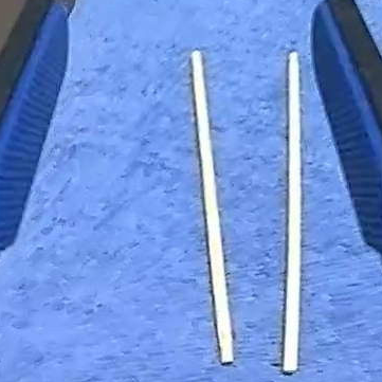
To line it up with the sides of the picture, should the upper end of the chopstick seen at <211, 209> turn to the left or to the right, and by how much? Turn it to the right by 6°
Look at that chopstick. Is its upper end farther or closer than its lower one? Farther
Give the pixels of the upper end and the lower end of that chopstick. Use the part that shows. <195, 51> and <227, 364>
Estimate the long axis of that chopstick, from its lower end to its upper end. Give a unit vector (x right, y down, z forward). (-0.06, -0.86, 0.51)
